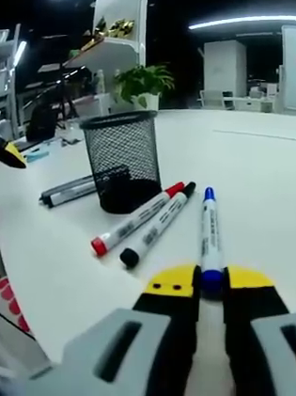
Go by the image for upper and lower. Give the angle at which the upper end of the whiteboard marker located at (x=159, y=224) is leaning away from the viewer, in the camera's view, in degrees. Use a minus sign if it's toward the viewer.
43

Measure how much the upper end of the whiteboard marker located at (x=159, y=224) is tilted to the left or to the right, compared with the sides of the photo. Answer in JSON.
{"direction": "right", "degrees": 38}

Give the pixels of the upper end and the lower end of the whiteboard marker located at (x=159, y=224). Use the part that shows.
(x=193, y=182) and (x=127, y=266)

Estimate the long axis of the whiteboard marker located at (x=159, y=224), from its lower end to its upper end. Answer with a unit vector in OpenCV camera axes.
x=0.53, y=-0.50, z=0.68

